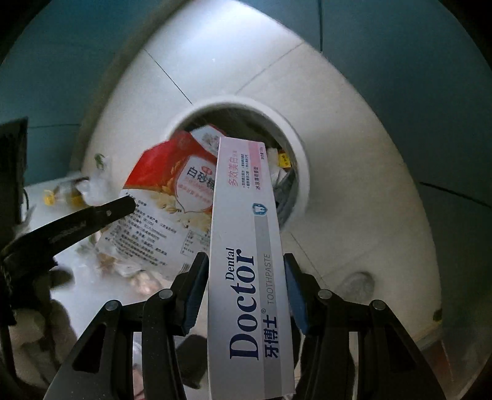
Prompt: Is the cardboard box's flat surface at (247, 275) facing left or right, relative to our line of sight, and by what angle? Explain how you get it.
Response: Normal (right, down, forward): x=0.14, y=-0.68, z=-0.72
Result: Right by 9 degrees.

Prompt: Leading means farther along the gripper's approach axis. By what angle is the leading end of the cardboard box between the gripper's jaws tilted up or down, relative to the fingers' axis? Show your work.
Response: Ends: upper (237, 135); lower (258, 399)
Axis, lower to upper (right, down, forward): x=-0.07, y=-0.73, z=0.68
Fingers: x=-0.01, y=-0.21, z=0.98
Result: Up by 34 degrees.

